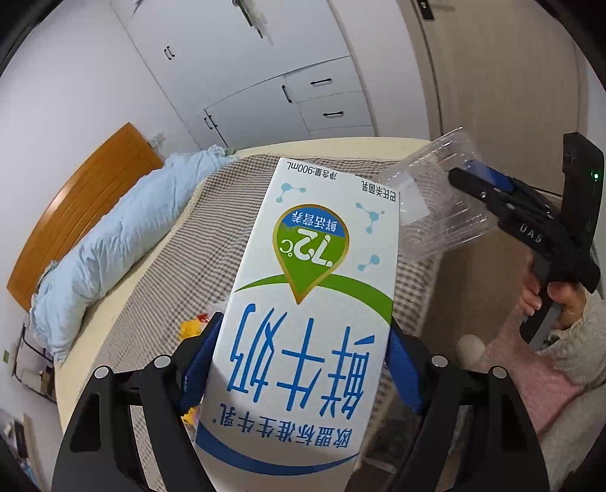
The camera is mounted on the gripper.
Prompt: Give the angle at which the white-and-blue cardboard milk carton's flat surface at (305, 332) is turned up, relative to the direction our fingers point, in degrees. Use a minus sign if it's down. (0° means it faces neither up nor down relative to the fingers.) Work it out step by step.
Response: Normal (right, down, forward): [0.10, -0.42, -0.90]
Fingers: [-0.03, -0.23, 0.97]
Result: 38

